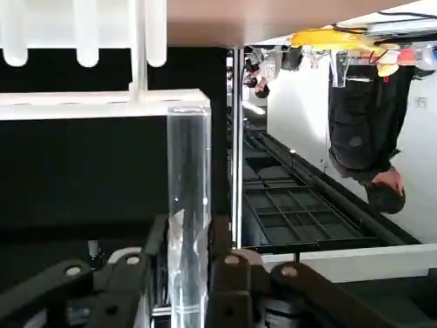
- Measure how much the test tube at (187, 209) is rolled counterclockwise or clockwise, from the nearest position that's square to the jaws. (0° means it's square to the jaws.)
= CW by 1°
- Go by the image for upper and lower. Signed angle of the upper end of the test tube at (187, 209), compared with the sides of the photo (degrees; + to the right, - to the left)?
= 0
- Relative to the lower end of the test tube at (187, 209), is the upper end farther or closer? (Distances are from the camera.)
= closer
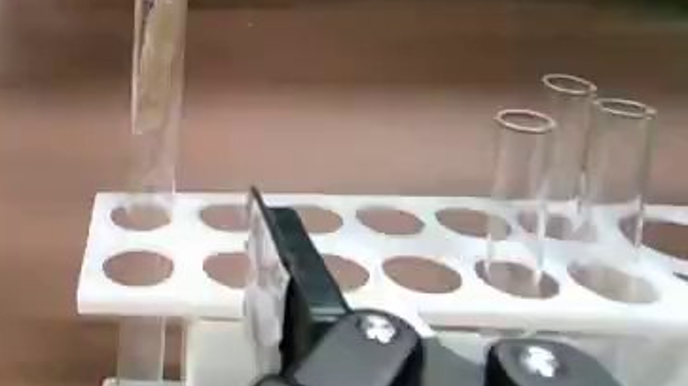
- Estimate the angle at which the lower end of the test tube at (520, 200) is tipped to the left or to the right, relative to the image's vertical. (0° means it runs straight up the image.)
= left by 4°
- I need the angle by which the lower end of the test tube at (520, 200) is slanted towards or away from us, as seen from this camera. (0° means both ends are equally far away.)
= away by 47°
